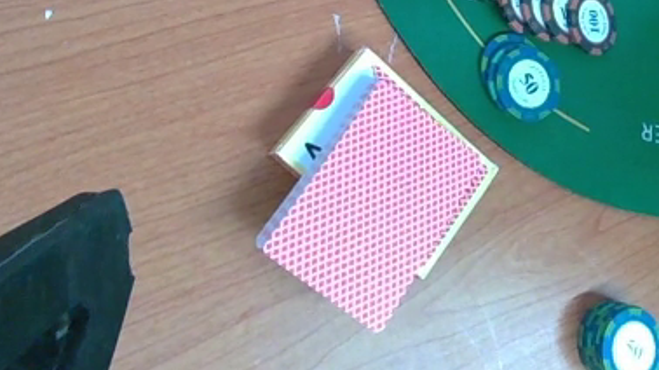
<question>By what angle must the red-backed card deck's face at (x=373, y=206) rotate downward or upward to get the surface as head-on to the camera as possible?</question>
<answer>turn it upward by 5 degrees</answer>
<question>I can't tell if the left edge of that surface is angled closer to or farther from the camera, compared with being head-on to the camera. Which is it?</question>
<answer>closer to the camera</answer>
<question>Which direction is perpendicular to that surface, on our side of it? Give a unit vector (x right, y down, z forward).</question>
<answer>(0.28, 0.05, -0.96)</answer>
